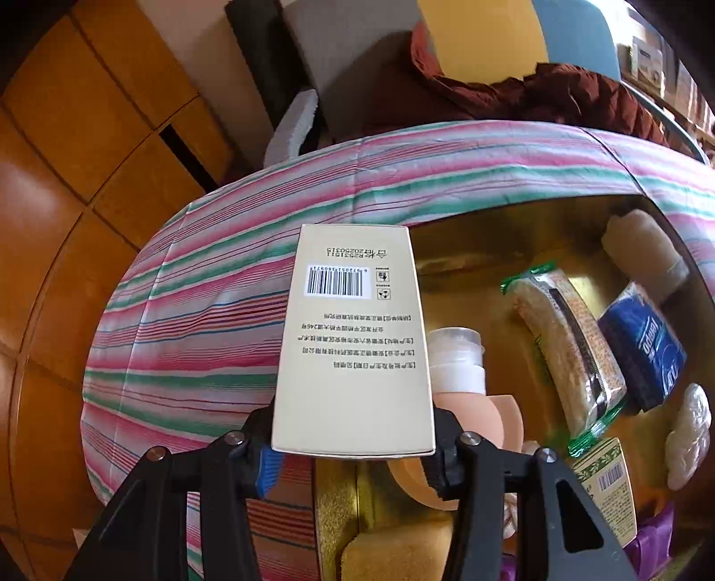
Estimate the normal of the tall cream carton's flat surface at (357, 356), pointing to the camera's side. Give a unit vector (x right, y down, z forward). [0.05, -0.62, -0.78]
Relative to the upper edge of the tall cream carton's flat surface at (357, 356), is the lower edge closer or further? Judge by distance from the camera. Closer
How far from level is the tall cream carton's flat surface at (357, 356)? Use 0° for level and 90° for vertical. 22 degrees
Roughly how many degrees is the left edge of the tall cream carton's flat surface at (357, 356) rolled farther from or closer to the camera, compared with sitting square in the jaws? 1 degree closer to the camera
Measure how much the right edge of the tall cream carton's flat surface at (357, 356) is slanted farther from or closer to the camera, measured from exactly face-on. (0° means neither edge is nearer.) 3 degrees farther from the camera
